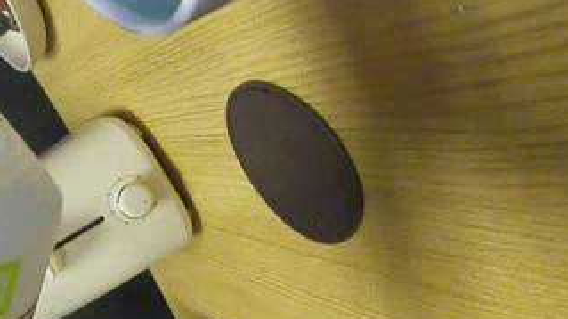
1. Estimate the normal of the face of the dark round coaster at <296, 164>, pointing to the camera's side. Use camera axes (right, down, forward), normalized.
x=-0.71, y=0.50, z=-0.50
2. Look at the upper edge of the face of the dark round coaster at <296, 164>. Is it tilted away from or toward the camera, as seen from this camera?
Toward
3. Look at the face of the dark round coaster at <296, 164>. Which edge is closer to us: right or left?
Right
